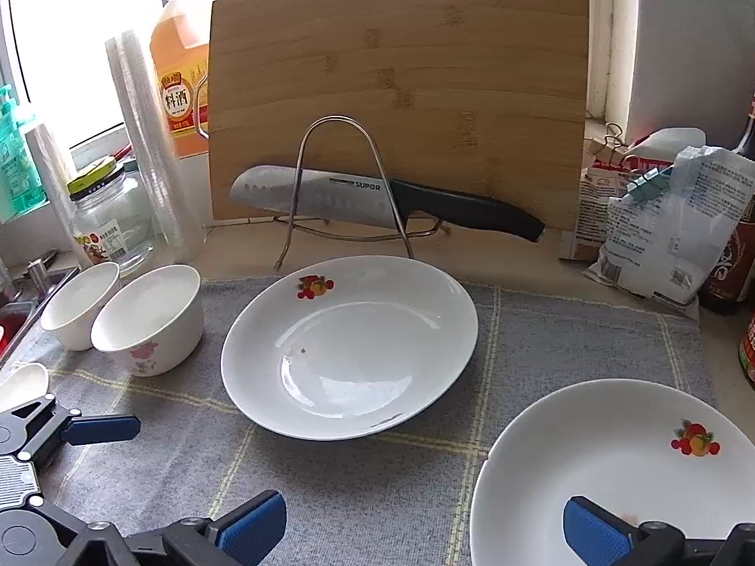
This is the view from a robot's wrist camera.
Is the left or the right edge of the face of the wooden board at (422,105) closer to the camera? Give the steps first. Normal (right, down, forward): (-0.29, 0.28, -0.92)
Result: Right.
